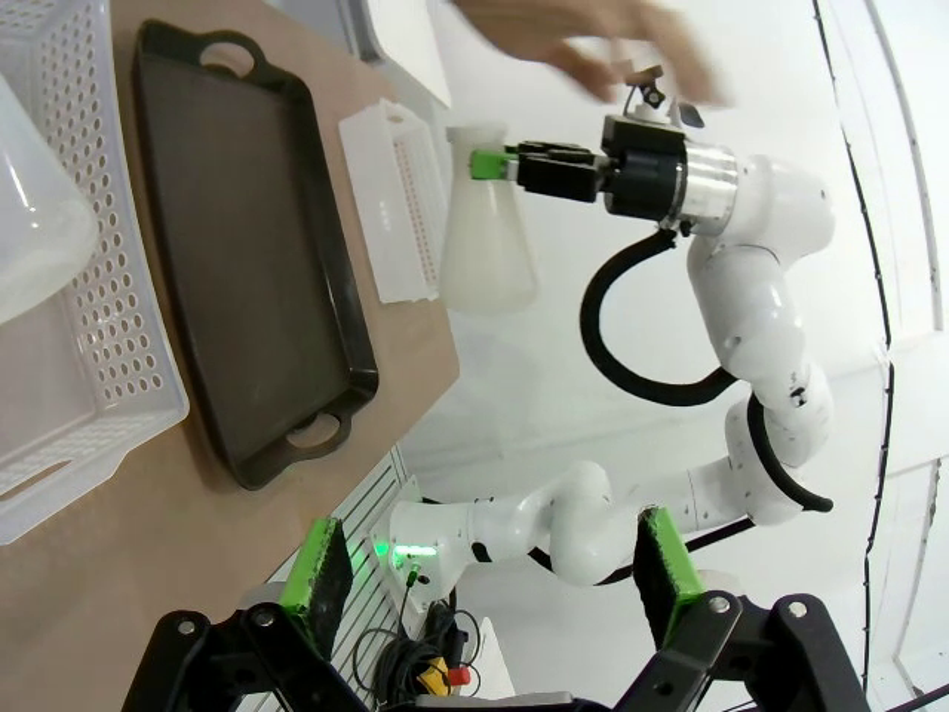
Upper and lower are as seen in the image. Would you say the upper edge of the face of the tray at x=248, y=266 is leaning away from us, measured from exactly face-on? yes
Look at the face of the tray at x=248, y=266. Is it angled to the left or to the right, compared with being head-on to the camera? right
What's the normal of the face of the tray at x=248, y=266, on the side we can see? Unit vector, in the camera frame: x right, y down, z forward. x=0.95, y=-0.17, z=-0.26
